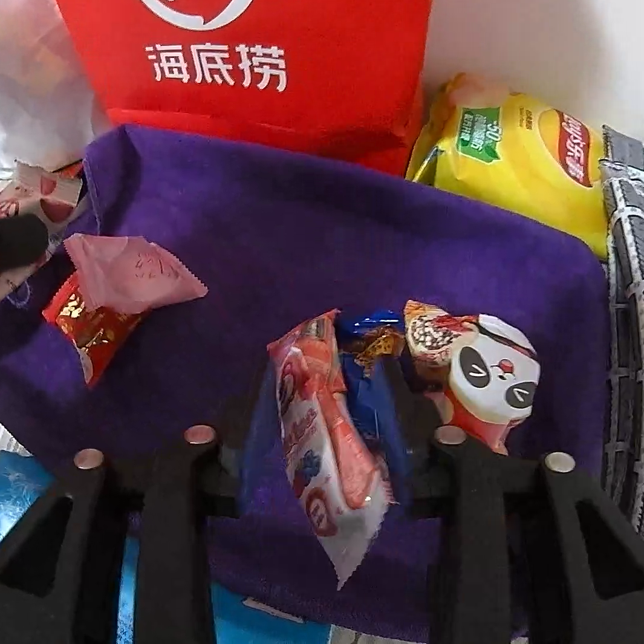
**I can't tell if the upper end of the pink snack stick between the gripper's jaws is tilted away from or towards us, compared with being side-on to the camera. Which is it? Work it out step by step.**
Ends: upper [296, 318]; lower [361, 583]
Axis, lower to upper (right, down, forward): x=-0.21, y=-0.76, z=0.62
Result: Away from us.

